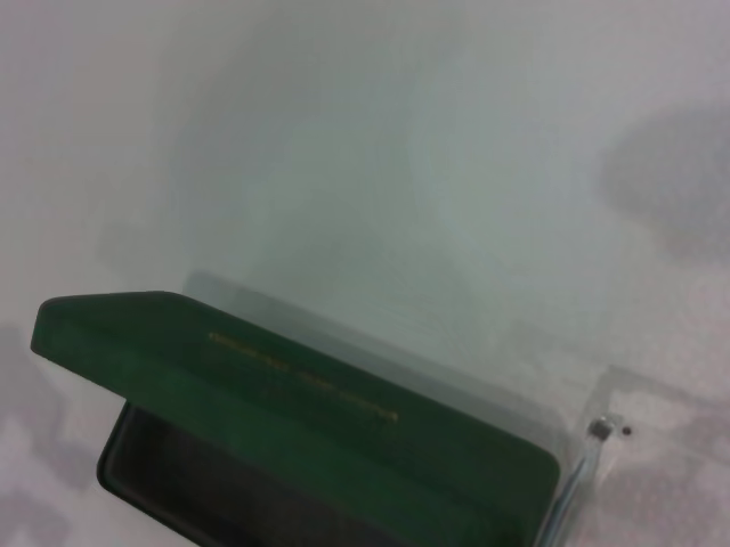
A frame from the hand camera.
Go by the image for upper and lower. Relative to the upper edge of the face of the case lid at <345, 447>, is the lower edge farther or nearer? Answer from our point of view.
nearer

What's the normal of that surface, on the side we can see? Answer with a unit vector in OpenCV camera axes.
[0.29, -0.94, -0.19]

